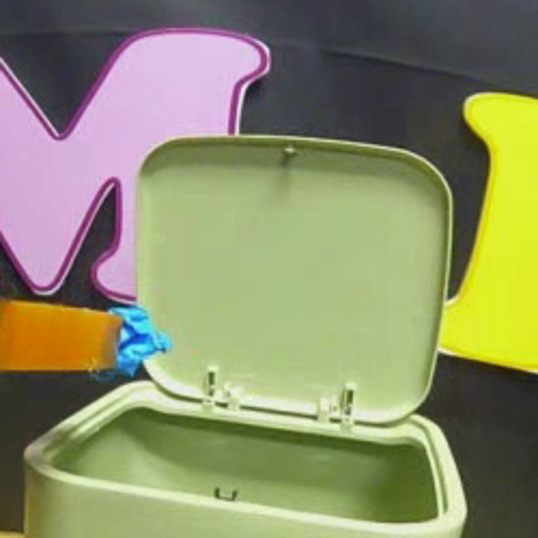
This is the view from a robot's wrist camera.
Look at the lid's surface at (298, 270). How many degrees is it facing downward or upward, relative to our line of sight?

5 deg down

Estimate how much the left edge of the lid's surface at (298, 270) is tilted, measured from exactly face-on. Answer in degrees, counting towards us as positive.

-10

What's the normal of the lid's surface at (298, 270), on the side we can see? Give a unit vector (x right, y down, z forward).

(-0.21, 0.09, -0.97)

